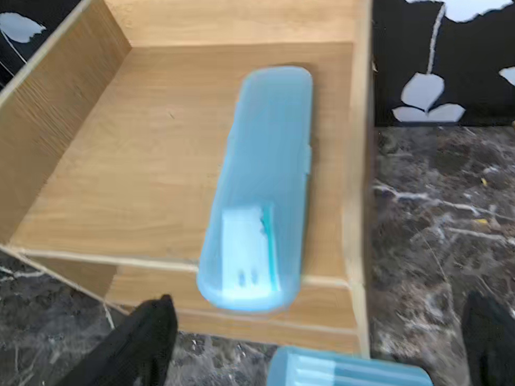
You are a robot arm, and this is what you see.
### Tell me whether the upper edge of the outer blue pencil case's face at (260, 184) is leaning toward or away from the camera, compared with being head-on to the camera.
away from the camera

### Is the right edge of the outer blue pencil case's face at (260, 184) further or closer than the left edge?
closer

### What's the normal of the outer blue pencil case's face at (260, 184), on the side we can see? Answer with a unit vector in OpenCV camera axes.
(-0.23, -0.47, -0.85)

